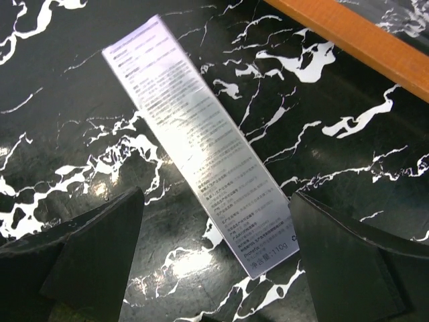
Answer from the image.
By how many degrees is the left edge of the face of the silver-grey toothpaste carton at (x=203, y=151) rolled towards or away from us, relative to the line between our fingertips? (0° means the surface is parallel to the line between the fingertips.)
Away by 5 deg.

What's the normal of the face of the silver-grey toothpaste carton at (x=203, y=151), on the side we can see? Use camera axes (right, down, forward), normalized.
x=-0.10, y=-0.09, z=-0.99

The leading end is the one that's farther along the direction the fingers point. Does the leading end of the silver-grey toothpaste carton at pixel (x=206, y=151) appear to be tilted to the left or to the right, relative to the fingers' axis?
Left.

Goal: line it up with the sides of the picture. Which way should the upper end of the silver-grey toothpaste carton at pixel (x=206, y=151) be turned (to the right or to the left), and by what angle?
Turn it right by 34 deg.

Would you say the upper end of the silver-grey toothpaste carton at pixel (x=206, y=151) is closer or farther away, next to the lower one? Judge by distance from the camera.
Farther away.

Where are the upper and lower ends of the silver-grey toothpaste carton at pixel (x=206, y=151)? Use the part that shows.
(x=126, y=33) and (x=281, y=262)

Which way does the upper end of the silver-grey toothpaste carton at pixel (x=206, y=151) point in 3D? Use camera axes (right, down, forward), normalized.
x=-0.56, y=-0.82, z=0.13

